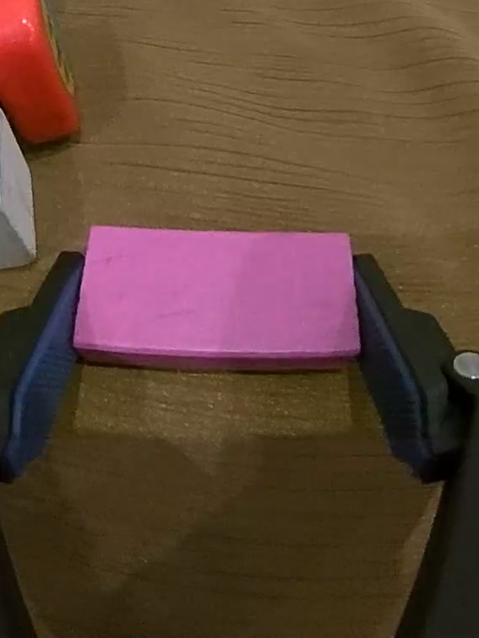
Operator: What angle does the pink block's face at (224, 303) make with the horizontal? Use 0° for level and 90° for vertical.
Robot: 3°
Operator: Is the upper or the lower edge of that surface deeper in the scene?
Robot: upper
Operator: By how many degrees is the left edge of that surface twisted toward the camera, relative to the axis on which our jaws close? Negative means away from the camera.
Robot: -2
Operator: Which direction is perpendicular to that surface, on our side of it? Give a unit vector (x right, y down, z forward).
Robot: (0.02, -0.31, -0.95)
